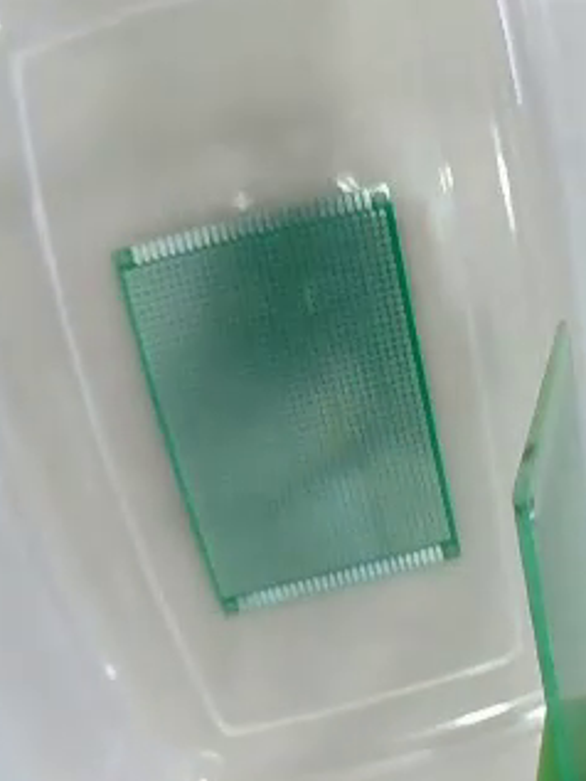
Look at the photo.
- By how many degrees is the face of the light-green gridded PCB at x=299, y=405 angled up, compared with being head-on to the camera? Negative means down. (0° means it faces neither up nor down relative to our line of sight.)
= -17
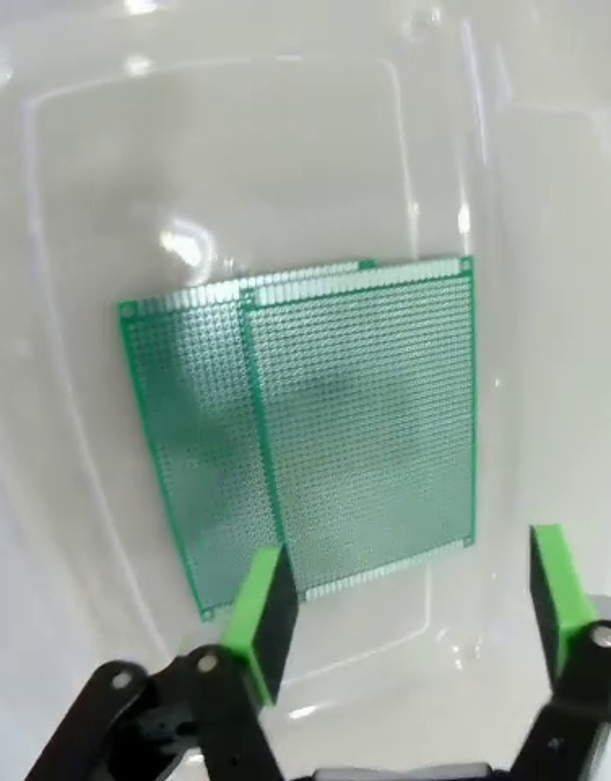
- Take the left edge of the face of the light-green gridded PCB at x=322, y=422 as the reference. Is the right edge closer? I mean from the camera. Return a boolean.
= false
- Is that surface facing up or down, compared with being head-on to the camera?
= down
